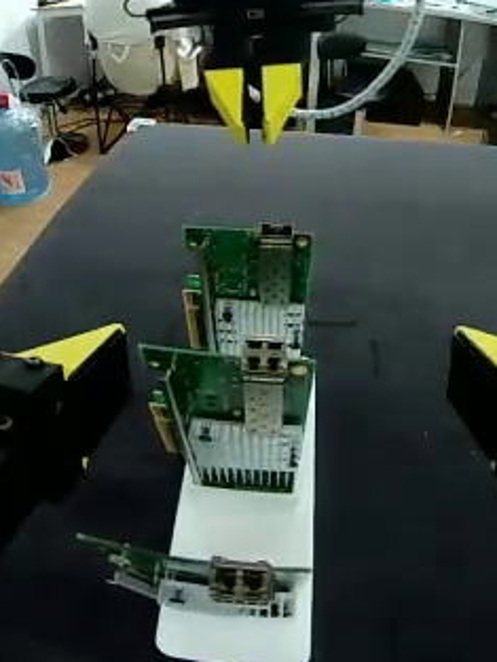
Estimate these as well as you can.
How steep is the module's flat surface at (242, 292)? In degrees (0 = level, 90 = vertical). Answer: 82 degrees
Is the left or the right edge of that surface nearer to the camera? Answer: right
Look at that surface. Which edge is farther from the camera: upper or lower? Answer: lower
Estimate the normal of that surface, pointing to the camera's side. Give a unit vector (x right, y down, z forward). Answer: (-0.12, 0.66, -0.74)
